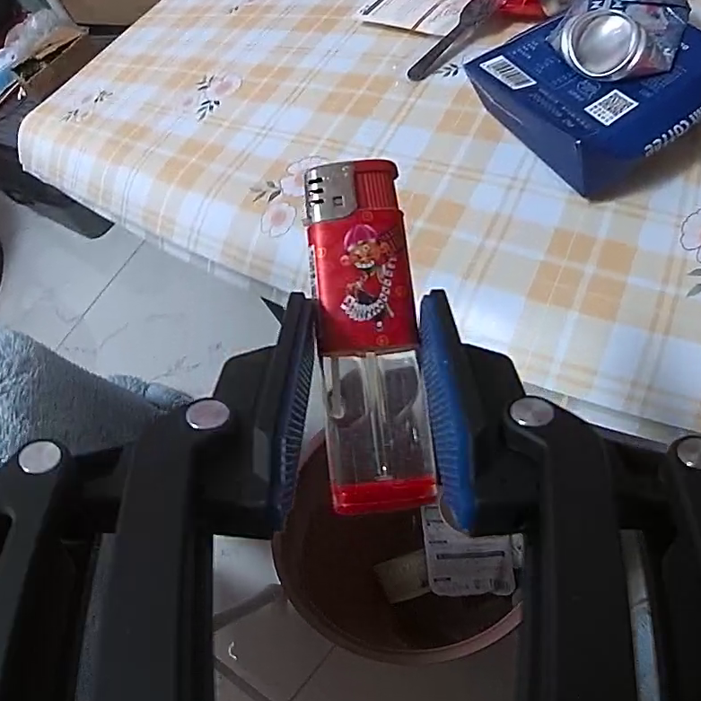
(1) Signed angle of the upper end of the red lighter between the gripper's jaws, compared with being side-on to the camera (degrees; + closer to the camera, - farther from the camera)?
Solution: -5
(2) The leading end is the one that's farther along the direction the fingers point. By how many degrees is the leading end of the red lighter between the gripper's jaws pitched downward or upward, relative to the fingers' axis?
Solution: 53 degrees up.
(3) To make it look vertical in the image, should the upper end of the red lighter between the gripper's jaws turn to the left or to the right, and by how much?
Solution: Turn it 5 degrees right.
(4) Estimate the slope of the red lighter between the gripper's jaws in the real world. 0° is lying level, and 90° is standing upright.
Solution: 23 degrees.
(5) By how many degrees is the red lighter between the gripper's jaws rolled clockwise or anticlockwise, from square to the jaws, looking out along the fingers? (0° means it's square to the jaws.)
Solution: 7 degrees anticlockwise.
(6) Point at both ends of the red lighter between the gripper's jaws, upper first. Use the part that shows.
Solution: 353,160 and 386,511
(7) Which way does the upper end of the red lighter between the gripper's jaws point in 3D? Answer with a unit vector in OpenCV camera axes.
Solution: [-0.09, -0.99, 0.06]
